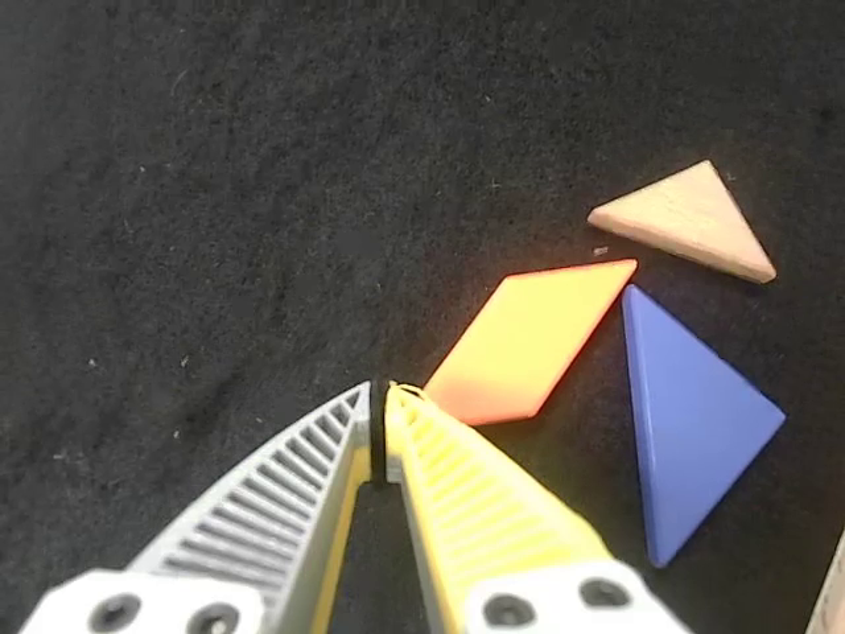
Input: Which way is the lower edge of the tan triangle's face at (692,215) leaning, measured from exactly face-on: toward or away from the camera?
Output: Toward
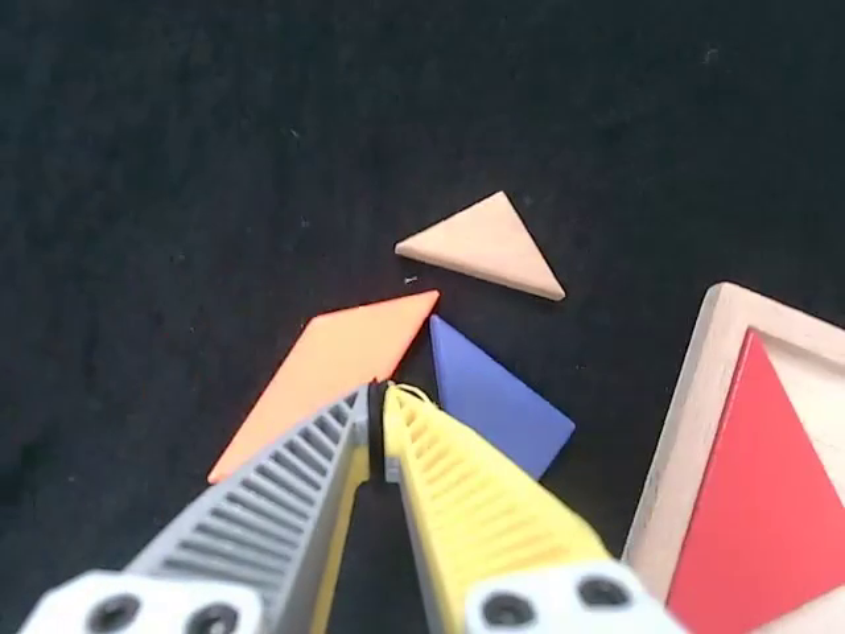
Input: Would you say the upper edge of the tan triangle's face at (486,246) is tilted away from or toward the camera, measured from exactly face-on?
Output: Away
